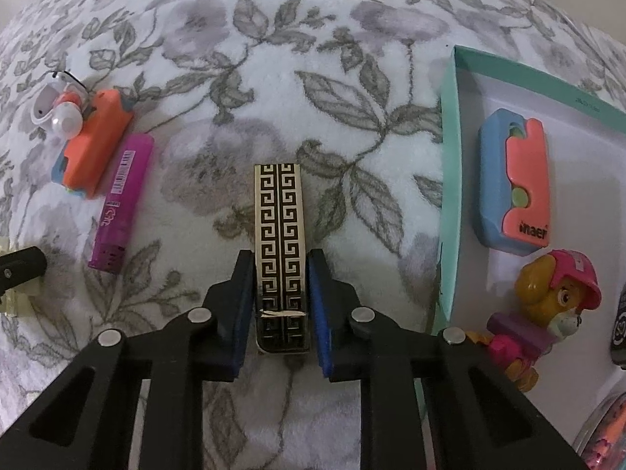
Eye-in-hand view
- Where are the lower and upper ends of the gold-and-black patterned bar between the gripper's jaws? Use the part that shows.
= <282, 353> and <277, 162>
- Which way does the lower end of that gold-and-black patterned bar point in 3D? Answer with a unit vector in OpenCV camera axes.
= (0.07, 0.95, -0.30)
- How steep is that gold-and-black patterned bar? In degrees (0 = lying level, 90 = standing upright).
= 3 degrees.
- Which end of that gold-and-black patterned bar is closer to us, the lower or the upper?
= The lower end.
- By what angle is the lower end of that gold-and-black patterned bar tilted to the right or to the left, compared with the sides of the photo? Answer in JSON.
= {"direction": "right", "degrees": 2}
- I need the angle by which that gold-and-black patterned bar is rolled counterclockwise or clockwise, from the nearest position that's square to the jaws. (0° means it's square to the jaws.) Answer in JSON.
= {"direction": "CCW", "degrees": 2}
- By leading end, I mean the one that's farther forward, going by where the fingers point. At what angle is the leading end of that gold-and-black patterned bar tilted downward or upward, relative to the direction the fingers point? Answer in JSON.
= {"direction": "up", "degrees": 47}
